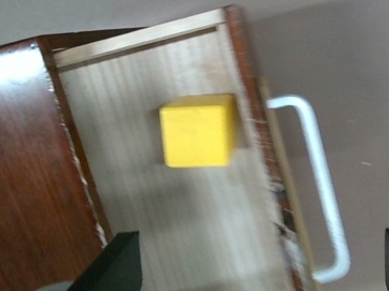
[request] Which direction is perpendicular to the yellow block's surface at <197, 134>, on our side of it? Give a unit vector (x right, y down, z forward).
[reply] (-0.30, 0.32, -0.90)
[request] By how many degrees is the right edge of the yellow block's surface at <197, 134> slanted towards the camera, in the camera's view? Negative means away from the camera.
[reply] 18
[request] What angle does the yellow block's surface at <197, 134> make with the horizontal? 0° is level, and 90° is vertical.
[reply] 1°
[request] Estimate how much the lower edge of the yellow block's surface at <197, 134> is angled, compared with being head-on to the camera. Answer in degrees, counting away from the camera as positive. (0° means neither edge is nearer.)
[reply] 18
